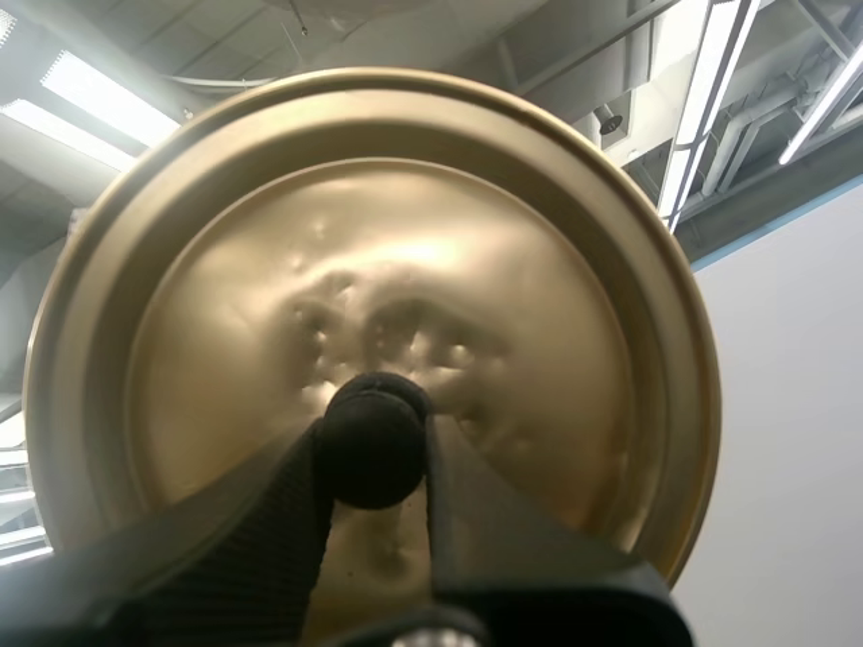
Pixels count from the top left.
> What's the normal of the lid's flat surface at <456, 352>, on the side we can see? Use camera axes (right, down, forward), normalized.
x=0.00, y=-0.06, z=-1.00
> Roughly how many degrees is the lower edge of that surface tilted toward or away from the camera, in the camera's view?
0 deg
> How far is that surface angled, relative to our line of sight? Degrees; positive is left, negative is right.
-3
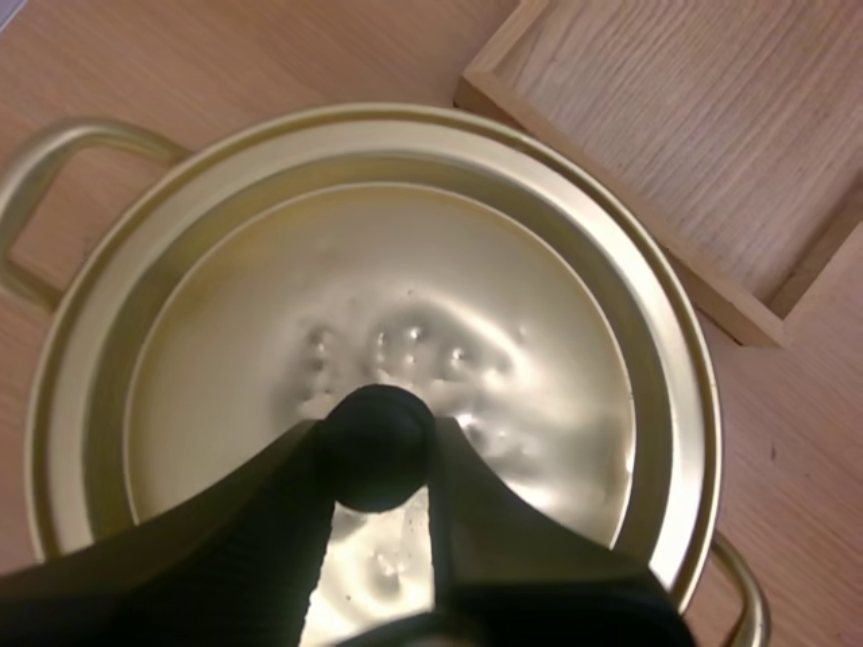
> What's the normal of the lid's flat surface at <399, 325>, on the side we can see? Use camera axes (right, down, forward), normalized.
x=0.03, y=0.06, z=-1.00
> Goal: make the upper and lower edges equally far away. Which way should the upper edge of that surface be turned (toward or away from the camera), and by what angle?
turn it 4 deg away from the camera
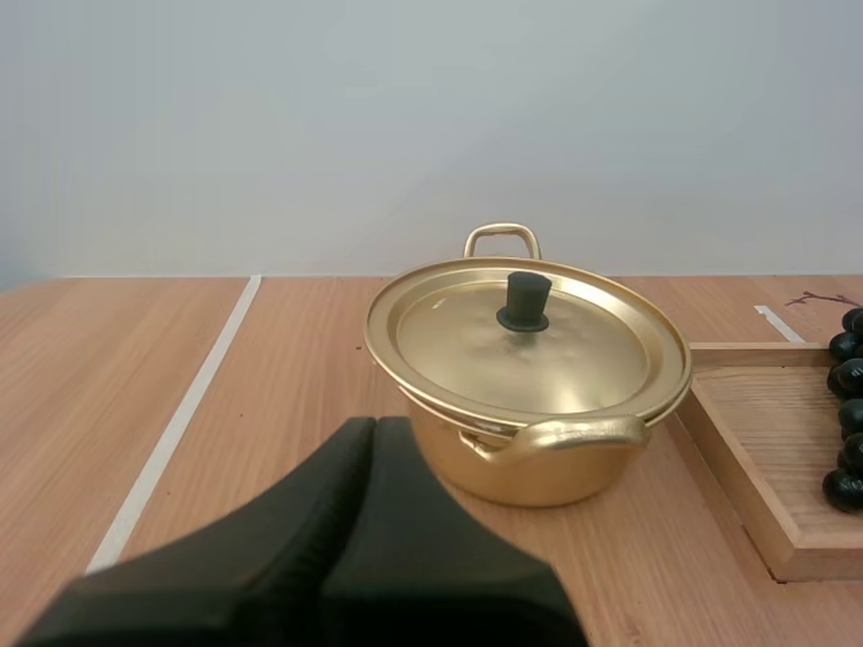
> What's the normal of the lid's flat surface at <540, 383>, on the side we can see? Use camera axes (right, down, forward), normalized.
x=0.00, y=-0.83, z=-0.56
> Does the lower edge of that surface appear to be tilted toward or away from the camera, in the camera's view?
toward
